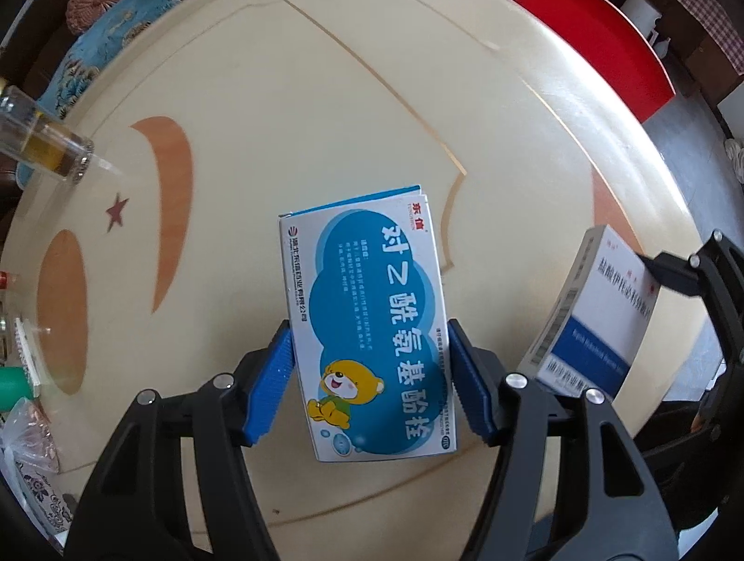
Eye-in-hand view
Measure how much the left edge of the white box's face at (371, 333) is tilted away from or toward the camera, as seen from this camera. 5 deg away
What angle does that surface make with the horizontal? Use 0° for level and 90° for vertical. 5 deg
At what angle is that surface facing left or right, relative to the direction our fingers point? 6 deg left
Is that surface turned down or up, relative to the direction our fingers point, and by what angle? 19 deg up
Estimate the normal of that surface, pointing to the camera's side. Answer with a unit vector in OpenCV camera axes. (-0.08, 0.01, -1.00)
